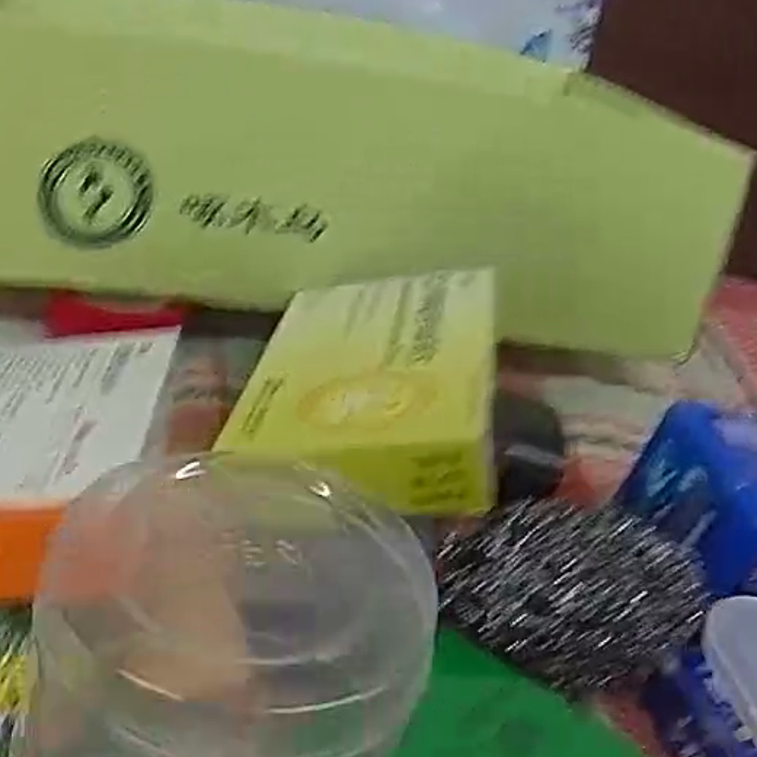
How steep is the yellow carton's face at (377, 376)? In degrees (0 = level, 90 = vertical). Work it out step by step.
Normal (right, down, forward): [-0.15, -0.89, -0.42]
Up: [0.27, -0.83, -0.50]
Result: 25 deg
